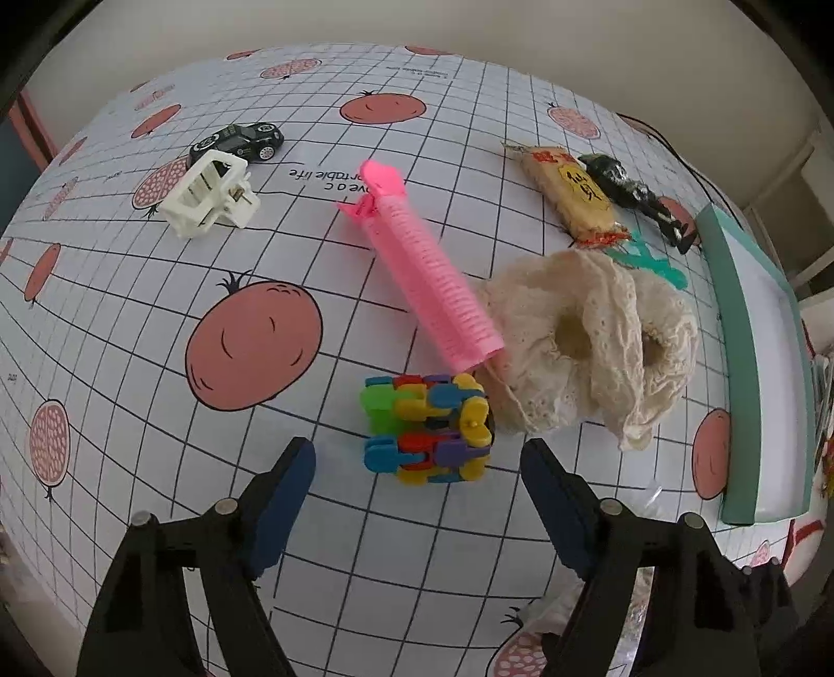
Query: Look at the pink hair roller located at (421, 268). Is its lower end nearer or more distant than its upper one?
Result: nearer
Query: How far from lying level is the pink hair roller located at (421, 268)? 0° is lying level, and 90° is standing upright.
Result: 1°
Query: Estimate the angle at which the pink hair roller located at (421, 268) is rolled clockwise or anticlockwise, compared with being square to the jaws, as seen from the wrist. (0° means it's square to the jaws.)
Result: anticlockwise by 31°
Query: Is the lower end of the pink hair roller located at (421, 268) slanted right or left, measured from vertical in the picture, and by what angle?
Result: right by 32°
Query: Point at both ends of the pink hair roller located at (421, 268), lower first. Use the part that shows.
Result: (483, 373) and (355, 166)
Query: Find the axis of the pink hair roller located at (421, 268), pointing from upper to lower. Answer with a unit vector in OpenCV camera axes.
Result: (0.46, 0.85, -0.26)
